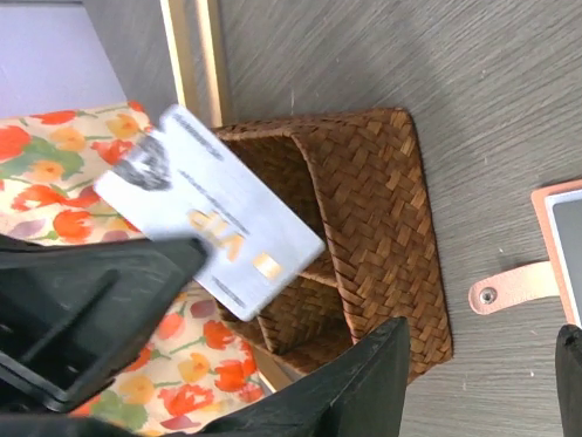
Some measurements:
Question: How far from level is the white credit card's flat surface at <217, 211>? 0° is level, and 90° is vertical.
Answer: 51°

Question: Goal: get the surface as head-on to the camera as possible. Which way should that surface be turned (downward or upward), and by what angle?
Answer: turn it 5° up

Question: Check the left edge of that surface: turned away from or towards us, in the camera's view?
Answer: away

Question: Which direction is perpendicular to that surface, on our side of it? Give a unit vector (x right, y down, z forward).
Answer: (-0.24, 0.08, -0.97)

